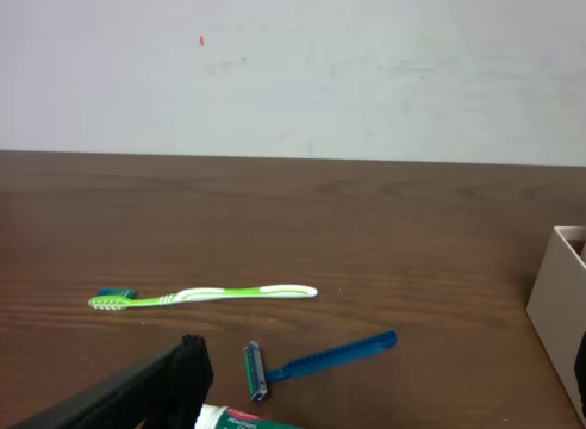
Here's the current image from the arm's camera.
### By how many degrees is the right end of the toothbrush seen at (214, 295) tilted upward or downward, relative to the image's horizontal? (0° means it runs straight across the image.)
Upward by 4 degrees.

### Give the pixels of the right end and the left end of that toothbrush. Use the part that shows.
(317, 288) and (88, 303)

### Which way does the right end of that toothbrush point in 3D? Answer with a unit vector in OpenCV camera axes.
[1.00, -0.04, -0.05]

